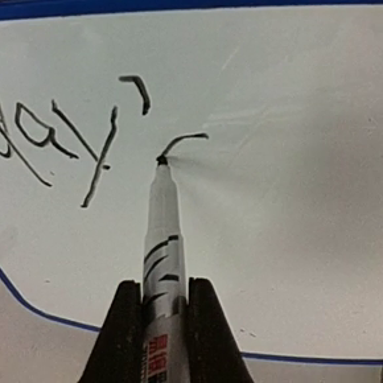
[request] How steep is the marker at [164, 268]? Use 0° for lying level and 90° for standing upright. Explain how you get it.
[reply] Ends: upper [162, 155]; lower [166, 382]
Axis, lower to upper (right, down, forward): (-0.06, -0.50, 0.86)
Up: (-0.15, -0.48, -0.86)
Result: 30 degrees.
